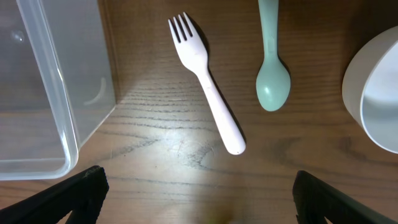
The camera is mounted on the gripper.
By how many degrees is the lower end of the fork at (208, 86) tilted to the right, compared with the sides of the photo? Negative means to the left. 25
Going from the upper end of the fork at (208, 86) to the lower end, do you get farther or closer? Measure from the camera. farther
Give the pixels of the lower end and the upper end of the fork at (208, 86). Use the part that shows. (240, 153) and (175, 16)
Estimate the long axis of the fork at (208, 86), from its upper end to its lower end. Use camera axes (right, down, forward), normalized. x=0.43, y=0.83, z=0.37
